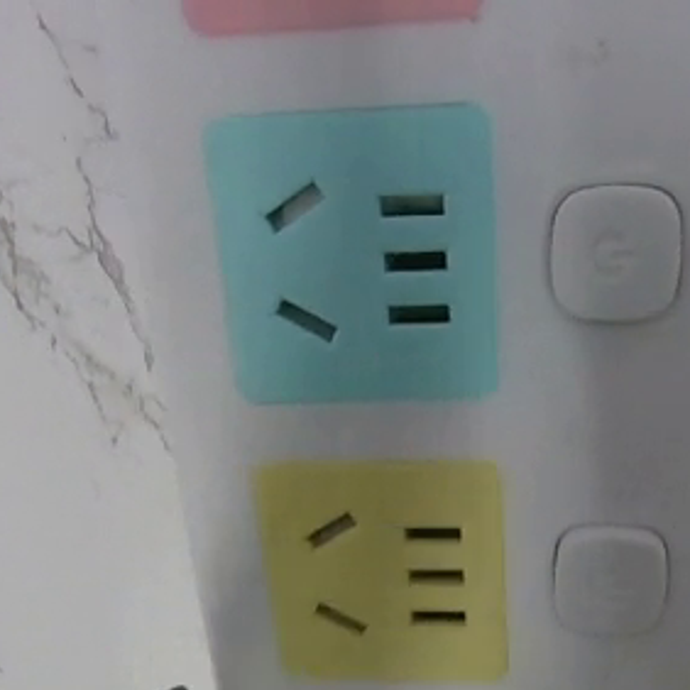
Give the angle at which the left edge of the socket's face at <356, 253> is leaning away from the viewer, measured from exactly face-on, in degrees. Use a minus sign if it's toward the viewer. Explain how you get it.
Normal (right, down, forward): [-0.26, 0.21, -0.94]
Result: 14
